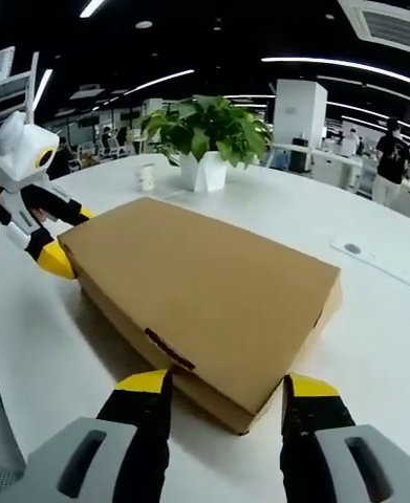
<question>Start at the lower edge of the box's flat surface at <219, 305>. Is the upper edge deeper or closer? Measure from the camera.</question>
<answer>deeper</answer>
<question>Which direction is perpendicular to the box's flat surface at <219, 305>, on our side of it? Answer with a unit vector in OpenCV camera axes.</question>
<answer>[-0.04, -0.82, -0.57]</answer>
